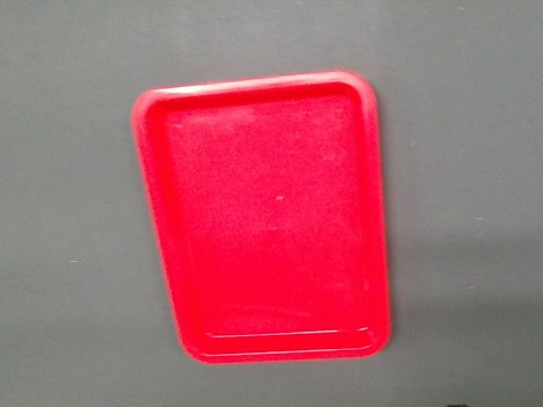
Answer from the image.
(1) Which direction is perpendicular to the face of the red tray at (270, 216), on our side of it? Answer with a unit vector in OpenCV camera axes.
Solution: x=-0.22, y=0.19, z=-0.96
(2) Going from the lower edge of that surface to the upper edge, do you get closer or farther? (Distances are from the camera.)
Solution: closer
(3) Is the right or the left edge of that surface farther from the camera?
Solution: the left edge
